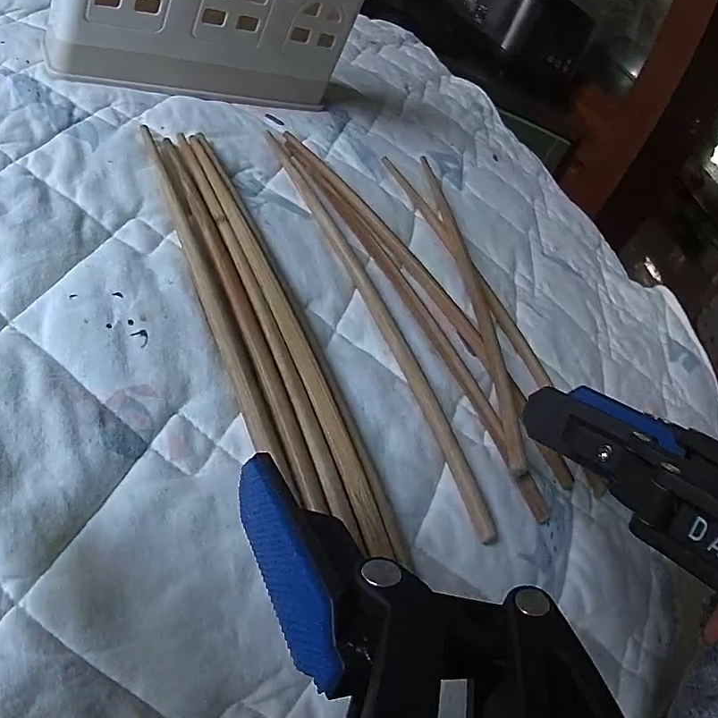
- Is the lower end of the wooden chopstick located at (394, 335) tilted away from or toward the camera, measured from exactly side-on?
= toward the camera
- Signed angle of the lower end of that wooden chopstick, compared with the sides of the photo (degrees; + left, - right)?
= -28
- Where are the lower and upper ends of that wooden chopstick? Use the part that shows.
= (489, 543) and (270, 139)
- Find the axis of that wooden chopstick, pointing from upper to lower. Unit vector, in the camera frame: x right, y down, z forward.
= (0.42, 0.81, -0.42)
